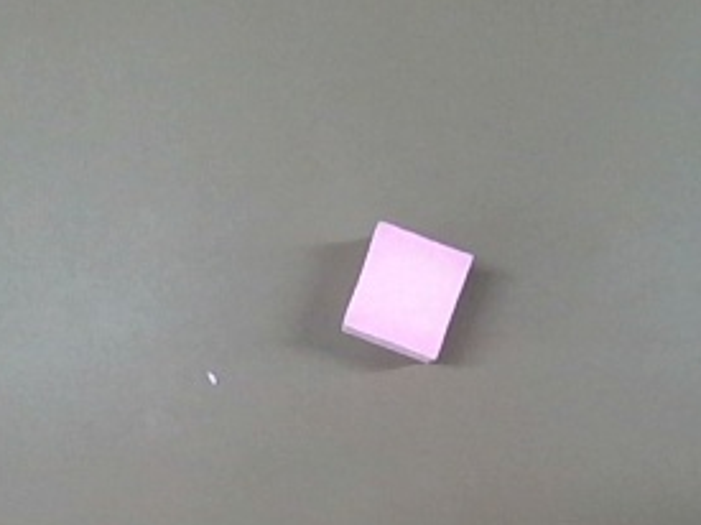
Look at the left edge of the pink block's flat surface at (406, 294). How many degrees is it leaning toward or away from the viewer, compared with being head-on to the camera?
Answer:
4° toward.
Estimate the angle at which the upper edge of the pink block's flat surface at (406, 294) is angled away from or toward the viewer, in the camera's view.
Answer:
5° away.
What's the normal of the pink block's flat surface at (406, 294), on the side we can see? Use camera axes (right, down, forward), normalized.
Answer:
(0.02, -0.12, -0.99)
